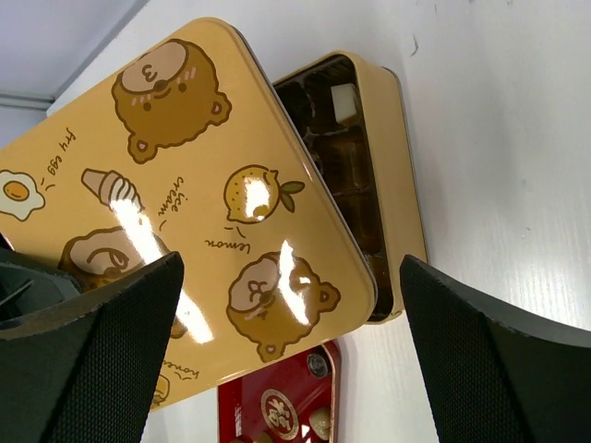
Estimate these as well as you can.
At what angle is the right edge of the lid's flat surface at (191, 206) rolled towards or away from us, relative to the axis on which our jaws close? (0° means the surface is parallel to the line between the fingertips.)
towards by 10°
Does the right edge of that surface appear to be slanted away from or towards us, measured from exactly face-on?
towards
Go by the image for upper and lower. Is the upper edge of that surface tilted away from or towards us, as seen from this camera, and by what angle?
towards by 6°
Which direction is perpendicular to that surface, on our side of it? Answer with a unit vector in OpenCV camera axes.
[-0.18, 0.14, -0.97]
